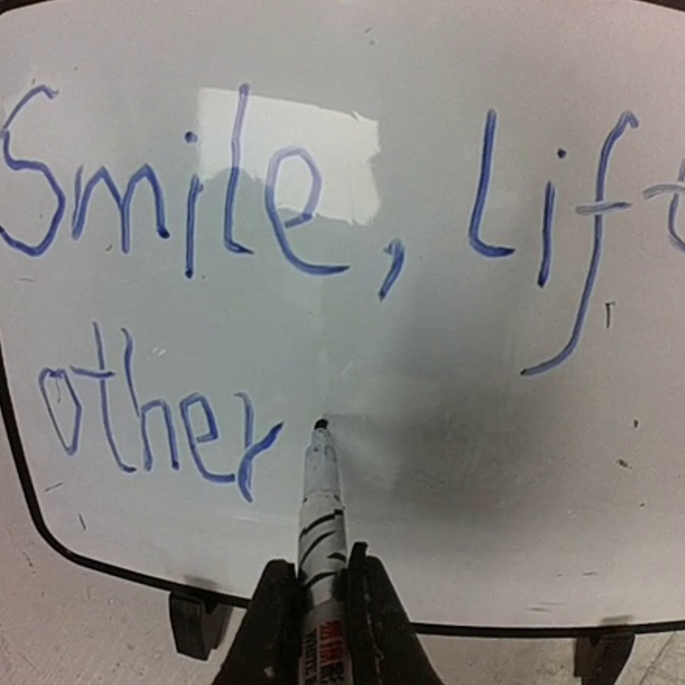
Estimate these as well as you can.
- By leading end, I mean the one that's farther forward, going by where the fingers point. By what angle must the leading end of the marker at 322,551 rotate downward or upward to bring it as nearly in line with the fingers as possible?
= turn it up by 10°
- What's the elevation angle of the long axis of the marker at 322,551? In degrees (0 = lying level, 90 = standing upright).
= 35°
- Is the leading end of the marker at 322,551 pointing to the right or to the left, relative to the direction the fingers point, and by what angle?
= 0°
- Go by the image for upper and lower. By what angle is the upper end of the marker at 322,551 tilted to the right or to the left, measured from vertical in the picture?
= left by 1°
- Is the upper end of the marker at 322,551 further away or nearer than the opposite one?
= further away
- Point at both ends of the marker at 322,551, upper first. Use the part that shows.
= 321,419 and 324,684
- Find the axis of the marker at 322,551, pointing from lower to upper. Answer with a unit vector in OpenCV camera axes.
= [-0.04, -0.34, 0.94]
